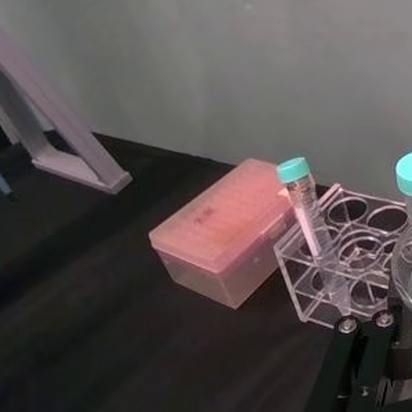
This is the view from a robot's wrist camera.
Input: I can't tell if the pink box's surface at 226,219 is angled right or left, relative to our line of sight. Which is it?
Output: left
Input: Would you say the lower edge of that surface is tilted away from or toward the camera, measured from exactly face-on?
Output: toward
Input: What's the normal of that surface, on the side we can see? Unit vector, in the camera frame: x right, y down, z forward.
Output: (-0.33, -0.79, -0.52)
